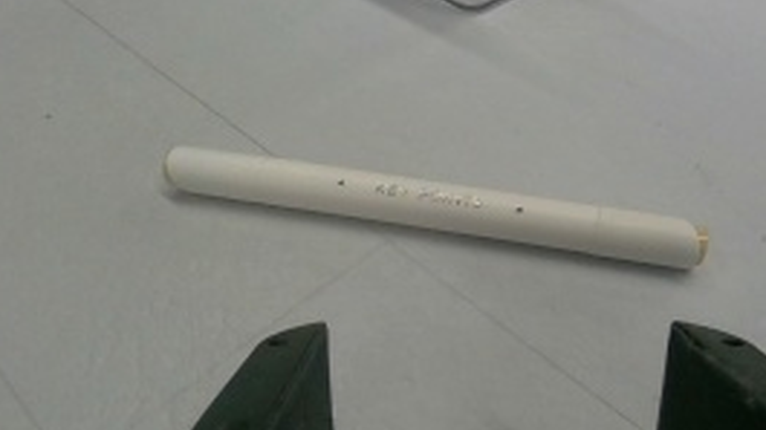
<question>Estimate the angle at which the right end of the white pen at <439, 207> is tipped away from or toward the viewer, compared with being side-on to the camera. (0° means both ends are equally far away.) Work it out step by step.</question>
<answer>Ends: right <707, 249>; left <163, 165>
Axis, left to right (right, down, forward): (0.96, 0.14, -0.23)
Result: 10 degrees toward the viewer</answer>
